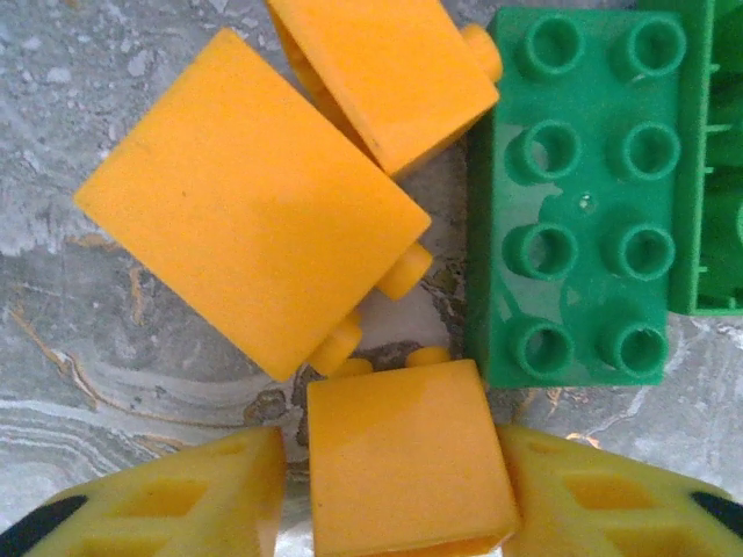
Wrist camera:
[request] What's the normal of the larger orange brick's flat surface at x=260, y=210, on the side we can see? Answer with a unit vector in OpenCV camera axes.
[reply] [0.02, 0.08, -1.00]
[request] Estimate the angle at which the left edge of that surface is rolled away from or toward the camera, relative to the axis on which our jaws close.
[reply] toward by 3°
